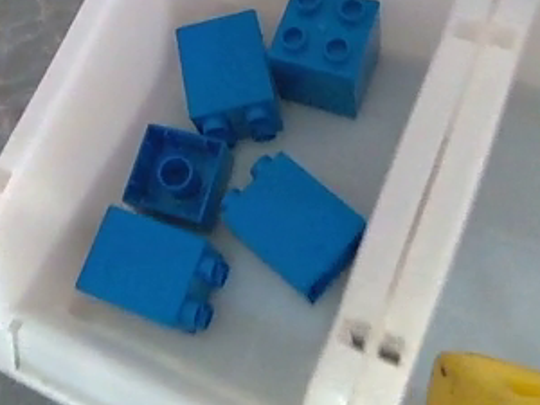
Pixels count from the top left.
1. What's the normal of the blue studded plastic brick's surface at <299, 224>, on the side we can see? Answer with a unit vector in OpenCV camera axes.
[-0.16, -0.23, -0.96]
